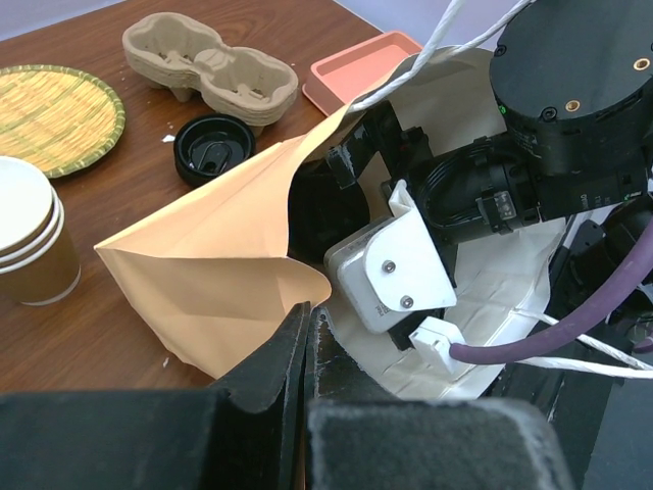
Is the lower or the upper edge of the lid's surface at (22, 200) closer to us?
The lower edge

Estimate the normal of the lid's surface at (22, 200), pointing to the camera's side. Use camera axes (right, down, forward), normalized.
[0.21, -0.48, -0.85]

